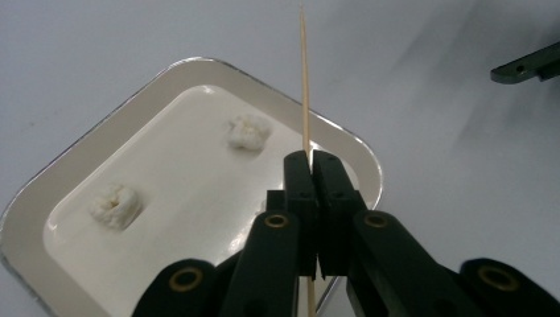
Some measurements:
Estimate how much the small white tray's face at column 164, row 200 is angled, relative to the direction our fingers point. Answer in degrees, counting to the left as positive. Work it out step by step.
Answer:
Normal (right, down, forward): (0.02, -0.45, -0.89)
Fingers: (0.00, -0.30, 0.95)
Result: -2
